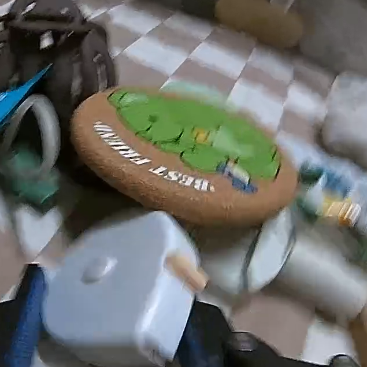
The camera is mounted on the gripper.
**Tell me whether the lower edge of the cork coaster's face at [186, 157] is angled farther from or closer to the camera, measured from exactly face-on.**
Closer.

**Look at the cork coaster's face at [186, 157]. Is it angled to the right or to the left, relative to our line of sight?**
Right.

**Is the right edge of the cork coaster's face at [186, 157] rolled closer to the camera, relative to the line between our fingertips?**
No.

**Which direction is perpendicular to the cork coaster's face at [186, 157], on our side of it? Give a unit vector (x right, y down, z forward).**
(0.32, -0.74, -0.59)

